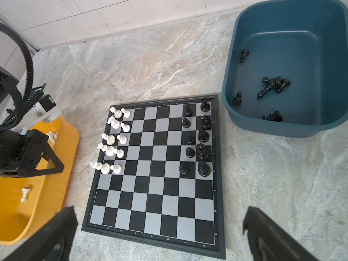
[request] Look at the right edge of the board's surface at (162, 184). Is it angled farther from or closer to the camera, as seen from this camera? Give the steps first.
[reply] Normal (right, down, forward): x=-0.26, y=-0.38, z=-0.89
Result: Closer to the camera
